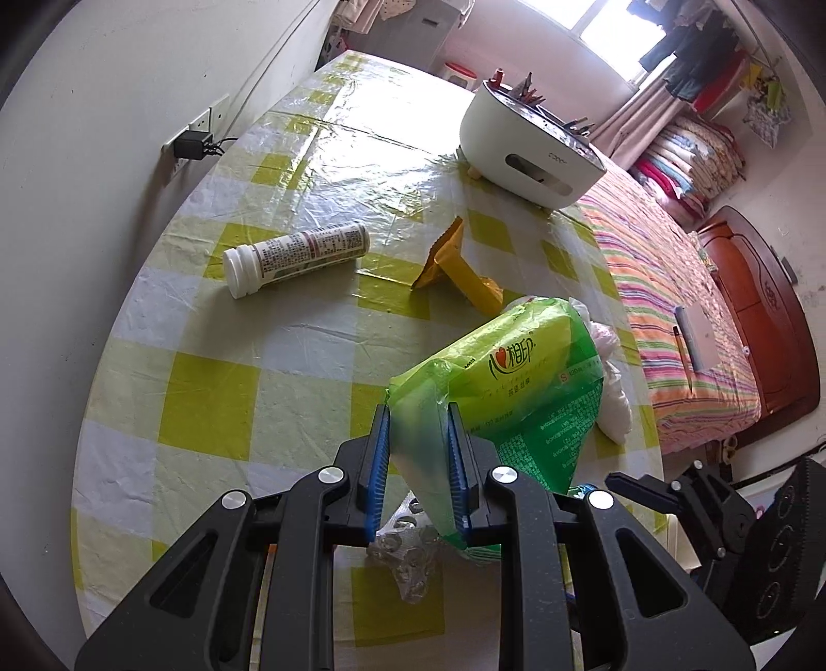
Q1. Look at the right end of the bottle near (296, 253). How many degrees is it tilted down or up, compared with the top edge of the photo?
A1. Up by 17°.

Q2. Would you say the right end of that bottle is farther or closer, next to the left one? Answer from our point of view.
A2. Farther.

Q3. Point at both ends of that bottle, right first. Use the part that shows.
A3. (368, 233) and (225, 277)

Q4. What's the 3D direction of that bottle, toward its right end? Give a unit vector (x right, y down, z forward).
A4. (0.72, -0.37, 0.59)

